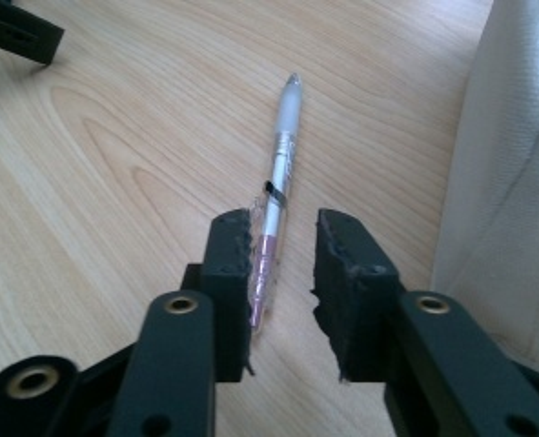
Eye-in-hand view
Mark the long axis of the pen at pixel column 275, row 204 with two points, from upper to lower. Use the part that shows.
column 295, row 73 and column 255, row 332
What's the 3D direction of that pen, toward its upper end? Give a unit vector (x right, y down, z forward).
[0.13, -0.81, 0.57]
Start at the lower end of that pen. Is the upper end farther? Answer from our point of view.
yes
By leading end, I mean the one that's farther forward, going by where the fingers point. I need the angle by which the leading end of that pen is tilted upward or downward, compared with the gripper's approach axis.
38 deg up
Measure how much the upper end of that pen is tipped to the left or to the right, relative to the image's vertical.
9 deg right
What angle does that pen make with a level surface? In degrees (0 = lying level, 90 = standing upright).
1 deg
